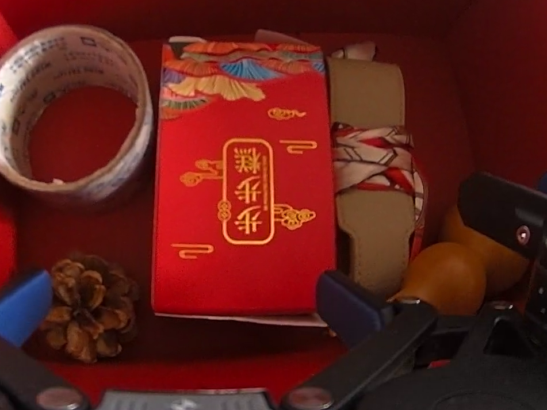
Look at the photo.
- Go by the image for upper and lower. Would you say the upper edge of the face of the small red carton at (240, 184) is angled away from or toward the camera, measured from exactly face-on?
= Away from the camera
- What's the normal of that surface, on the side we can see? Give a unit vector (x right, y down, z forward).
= (0.19, -0.18, -0.97)
